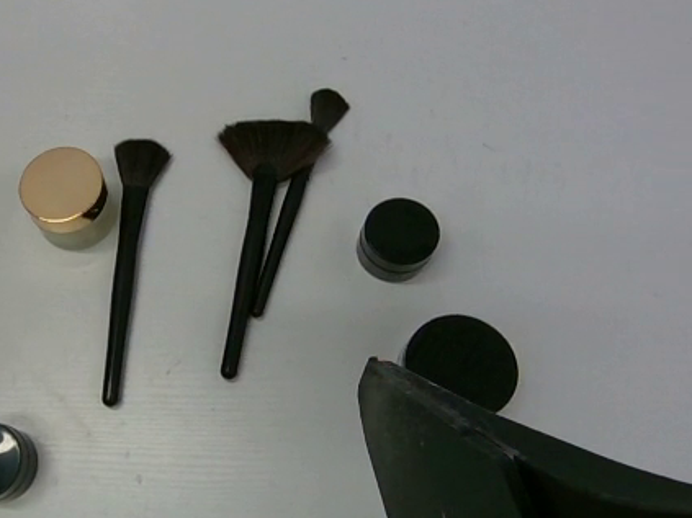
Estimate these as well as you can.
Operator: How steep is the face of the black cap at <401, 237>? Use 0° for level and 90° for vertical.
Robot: 3 deg.
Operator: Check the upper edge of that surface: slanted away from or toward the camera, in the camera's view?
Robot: Away from the camera.
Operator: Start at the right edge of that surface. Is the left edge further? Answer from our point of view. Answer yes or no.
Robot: No.
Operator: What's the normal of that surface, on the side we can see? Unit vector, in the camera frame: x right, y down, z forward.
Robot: x=0.13, y=-0.33, z=-0.94
